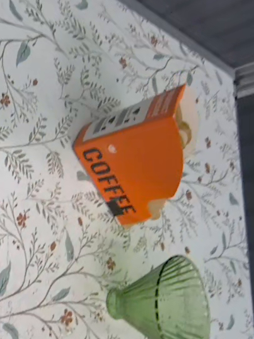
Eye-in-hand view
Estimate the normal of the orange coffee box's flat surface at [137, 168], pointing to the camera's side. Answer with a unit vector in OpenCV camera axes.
x=-0.34, y=0.59, z=-0.73

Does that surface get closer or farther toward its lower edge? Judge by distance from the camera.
farther

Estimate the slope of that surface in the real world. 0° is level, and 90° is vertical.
88°

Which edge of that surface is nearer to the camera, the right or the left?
the right edge

